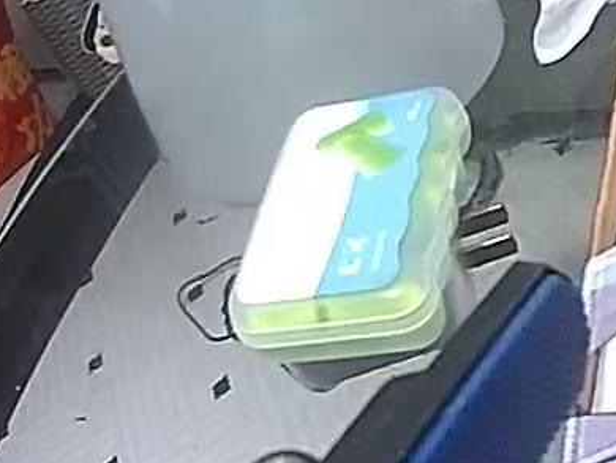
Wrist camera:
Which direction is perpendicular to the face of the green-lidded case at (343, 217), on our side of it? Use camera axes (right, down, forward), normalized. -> (-0.39, -0.72, -0.58)
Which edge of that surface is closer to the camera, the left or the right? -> The right edge.
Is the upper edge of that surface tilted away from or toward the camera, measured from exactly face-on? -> Away from the camera.
